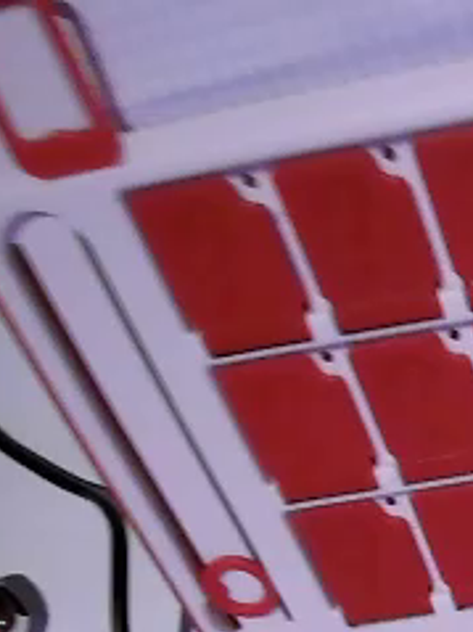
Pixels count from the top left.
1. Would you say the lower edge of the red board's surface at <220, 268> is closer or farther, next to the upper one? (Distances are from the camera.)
Farther
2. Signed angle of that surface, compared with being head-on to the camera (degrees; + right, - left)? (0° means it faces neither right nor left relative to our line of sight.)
-24
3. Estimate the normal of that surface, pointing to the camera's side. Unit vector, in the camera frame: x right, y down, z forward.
(-0.38, 0.31, -0.87)
